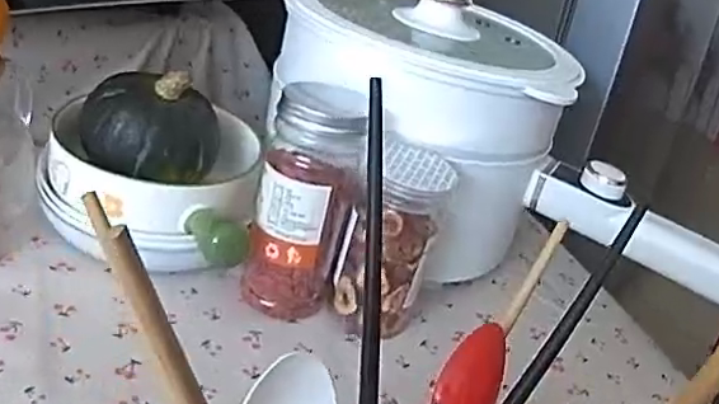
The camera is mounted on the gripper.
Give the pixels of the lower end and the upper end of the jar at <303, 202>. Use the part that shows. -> <280, 319> and <325, 85>
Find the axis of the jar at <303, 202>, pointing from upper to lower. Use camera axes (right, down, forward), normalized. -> x=-0.21, y=0.90, z=0.39
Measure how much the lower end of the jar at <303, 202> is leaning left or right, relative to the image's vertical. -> 11° left
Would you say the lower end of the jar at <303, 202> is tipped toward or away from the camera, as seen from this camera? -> Away from the camera
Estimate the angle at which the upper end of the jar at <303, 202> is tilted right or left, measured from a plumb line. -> 3° left
